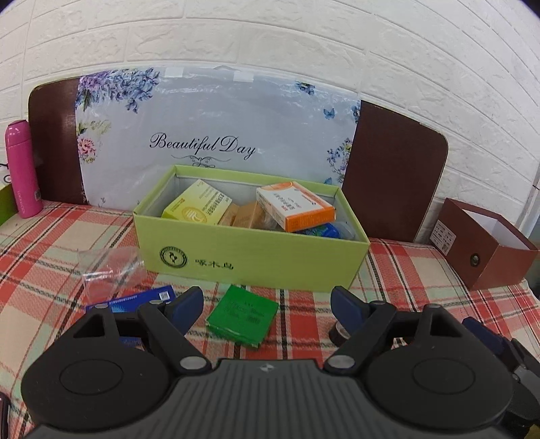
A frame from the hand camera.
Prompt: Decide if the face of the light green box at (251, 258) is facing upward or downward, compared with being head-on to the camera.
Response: down

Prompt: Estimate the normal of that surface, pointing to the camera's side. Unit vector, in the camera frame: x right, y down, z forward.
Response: x=0.01, y=0.55, z=-0.84

